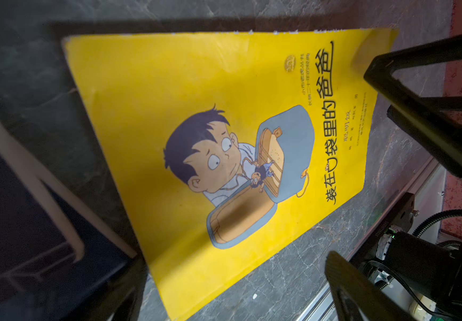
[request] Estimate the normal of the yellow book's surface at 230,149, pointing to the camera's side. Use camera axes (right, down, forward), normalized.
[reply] (0.46, 0.27, -0.85)
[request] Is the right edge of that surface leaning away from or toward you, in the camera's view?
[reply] Away.
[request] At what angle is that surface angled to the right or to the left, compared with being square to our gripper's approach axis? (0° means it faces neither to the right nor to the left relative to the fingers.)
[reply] Right by 28°.
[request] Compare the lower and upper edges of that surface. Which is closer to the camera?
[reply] Upper.
